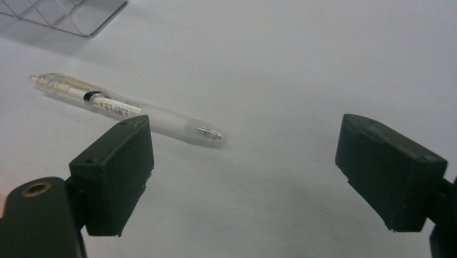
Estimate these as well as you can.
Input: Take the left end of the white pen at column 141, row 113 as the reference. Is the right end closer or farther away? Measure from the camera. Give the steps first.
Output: Ends: right column 224, row 141; left column 30, row 76
Axis, left to right (right, down, forward): (0.94, 0.31, -0.15)
Result: Closer
